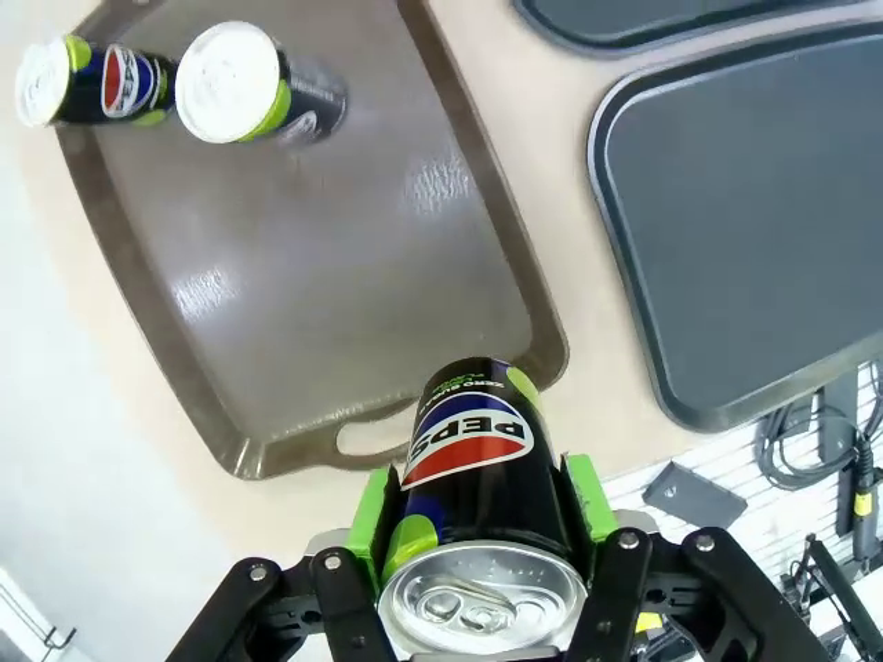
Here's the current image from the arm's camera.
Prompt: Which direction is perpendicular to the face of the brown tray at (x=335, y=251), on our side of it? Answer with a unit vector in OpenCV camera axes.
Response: x=-0.08, y=0.36, z=-0.93

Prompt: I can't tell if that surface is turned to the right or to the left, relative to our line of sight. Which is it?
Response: to the left

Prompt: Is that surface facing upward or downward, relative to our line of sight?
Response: downward

